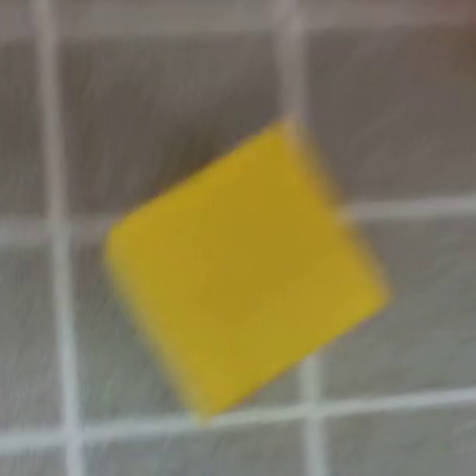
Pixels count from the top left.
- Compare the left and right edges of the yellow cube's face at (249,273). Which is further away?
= the right edge
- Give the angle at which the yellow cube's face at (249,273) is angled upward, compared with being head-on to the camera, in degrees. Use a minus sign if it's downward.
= 9
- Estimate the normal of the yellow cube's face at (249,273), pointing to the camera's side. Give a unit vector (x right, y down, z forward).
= (0.20, -0.19, -0.96)
